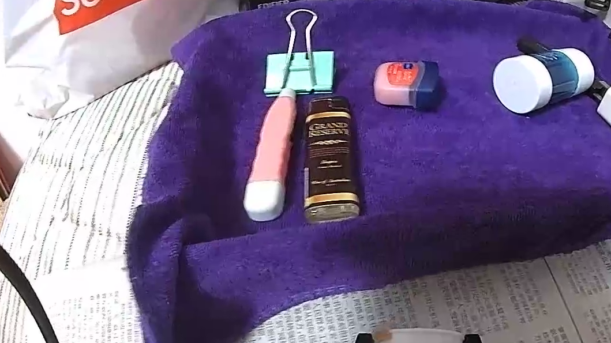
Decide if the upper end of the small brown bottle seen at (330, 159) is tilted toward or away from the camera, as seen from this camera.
Away.
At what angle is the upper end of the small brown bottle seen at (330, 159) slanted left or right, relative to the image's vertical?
1 degree left.
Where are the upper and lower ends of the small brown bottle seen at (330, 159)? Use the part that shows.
(330, 96) and (332, 222)
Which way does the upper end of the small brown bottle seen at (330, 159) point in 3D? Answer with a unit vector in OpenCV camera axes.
(0.02, -0.74, 0.67)
